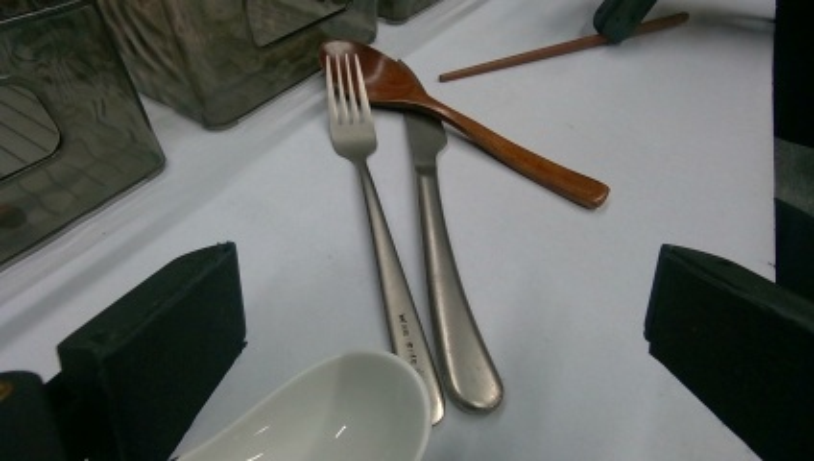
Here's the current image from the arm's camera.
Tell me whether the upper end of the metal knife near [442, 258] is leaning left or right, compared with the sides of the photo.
left
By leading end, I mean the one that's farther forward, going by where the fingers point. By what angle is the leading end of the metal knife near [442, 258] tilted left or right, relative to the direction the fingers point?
left by 5 degrees
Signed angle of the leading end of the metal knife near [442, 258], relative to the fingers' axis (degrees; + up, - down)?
31
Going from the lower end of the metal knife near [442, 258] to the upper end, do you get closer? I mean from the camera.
no
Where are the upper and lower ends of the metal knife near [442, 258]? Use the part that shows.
[416, 110] and [468, 414]
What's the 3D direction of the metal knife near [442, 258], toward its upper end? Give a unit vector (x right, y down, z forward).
x=-0.08, y=-0.75, z=0.66
